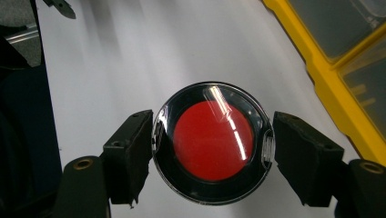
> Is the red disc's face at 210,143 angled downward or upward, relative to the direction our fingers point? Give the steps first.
Normal (right, down, forward): (-0.01, -0.26, -0.97)
Fingers: (-0.01, -0.29, 0.96)
Result: Up
